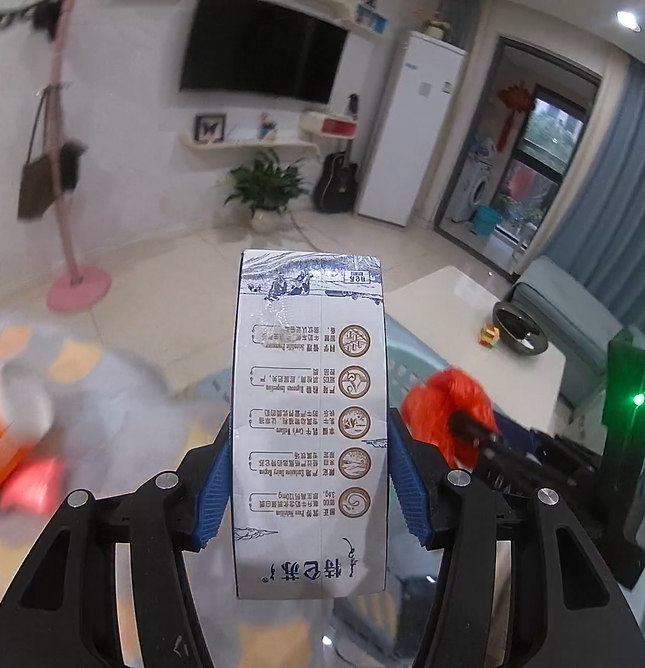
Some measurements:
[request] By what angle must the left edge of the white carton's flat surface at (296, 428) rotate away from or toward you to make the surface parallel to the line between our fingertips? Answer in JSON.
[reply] {"turn": "away", "degrees": 7}
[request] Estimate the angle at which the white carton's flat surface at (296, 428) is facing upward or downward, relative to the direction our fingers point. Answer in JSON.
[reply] {"direction": "up", "degrees": 32}
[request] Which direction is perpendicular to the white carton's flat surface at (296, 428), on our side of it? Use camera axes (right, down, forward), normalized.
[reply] [0.16, -0.31, -0.94]
